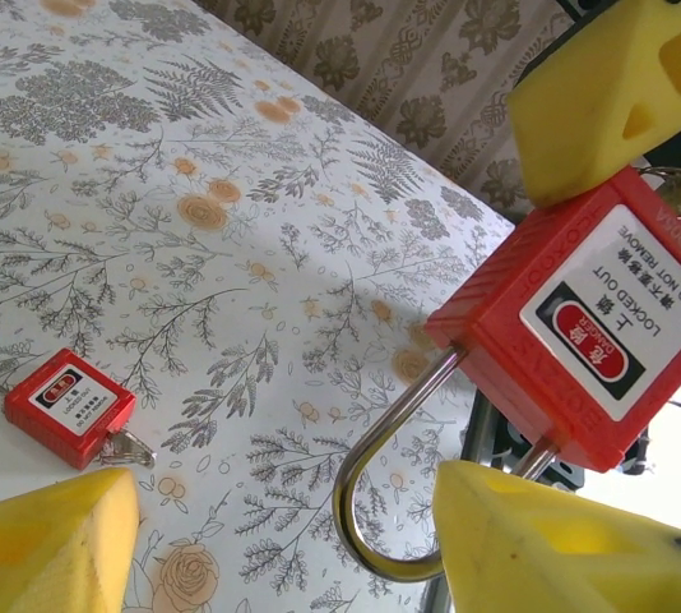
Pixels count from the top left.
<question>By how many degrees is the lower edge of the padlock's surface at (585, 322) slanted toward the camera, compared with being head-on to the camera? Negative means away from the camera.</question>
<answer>2</answer>
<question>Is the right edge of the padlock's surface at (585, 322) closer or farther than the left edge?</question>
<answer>farther</answer>
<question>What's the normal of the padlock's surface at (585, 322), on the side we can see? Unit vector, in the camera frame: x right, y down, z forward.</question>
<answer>x=0.23, y=-0.05, z=-0.97</answer>
